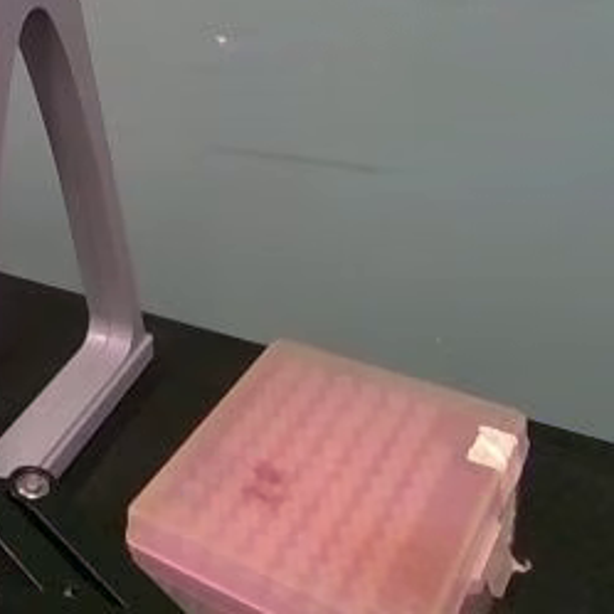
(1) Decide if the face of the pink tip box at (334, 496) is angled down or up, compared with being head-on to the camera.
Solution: up
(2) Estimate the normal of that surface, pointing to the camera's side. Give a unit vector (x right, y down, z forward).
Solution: (0.05, -0.85, -0.53)
